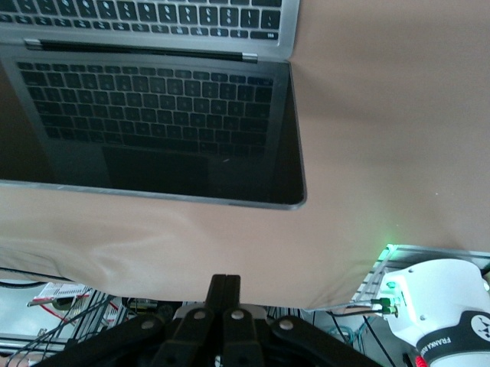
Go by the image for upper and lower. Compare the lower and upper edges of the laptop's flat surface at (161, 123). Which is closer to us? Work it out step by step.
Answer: Normal (right, down, forward): [0.04, -0.75, -0.66]
Result: lower
